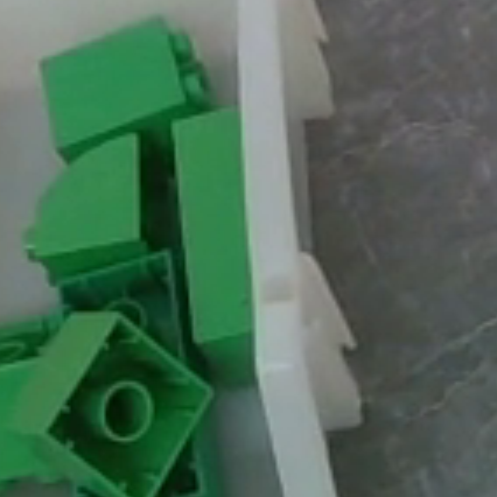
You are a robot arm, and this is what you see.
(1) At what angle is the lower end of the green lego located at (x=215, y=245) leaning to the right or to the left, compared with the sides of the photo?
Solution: 5° right
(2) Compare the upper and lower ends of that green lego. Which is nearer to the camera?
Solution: lower
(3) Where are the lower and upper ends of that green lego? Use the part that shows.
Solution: (x=226, y=386) and (x=204, y=111)
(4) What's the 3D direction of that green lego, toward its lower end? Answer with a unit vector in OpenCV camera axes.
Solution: x=0.09, y=0.89, z=-0.45
